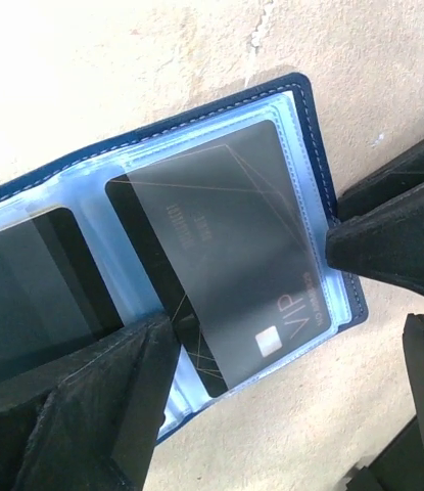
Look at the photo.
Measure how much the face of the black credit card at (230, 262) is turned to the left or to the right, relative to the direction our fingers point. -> 34° to the right
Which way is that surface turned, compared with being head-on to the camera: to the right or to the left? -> to the right
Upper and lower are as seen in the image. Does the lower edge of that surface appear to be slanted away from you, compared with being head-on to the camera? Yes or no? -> yes
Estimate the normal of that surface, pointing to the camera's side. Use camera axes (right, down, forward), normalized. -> (0.30, 0.26, -0.92)
